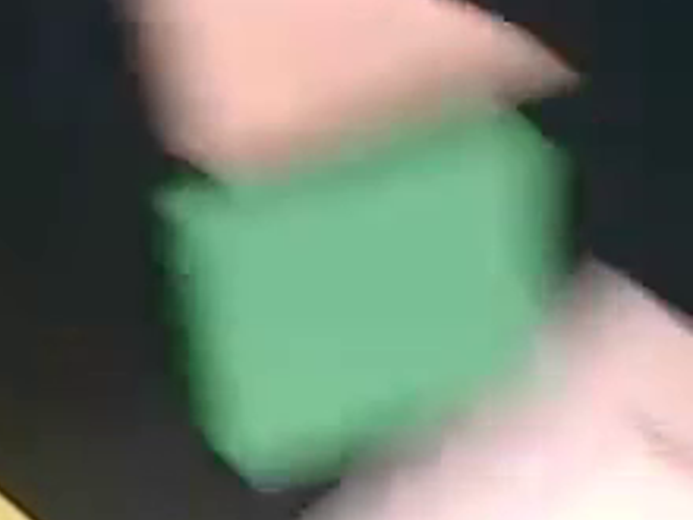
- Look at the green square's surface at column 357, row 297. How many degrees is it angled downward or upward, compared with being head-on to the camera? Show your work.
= Normal (right, down, forward): x=0.36, y=0.39, z=-0.85
Result: 26 degrees down
